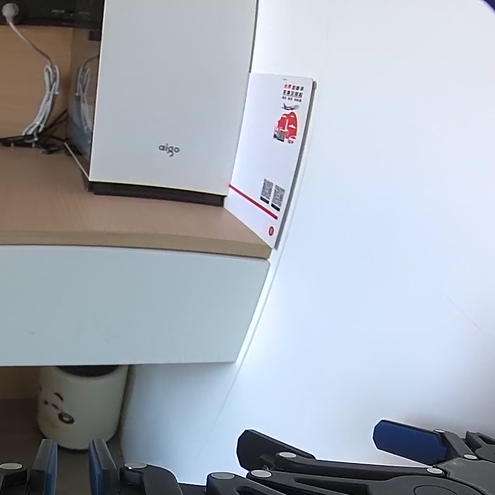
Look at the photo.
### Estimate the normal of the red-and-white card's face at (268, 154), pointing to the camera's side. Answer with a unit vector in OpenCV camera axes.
x=-0.85, y=-0.07, z=-0.53

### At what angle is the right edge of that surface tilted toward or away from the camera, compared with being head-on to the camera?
toward the camera by 56 degrees

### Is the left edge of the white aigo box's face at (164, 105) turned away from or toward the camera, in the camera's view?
toward the camera

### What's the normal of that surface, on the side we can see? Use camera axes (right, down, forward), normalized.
x=0.42, y=0.43, z=-0.80

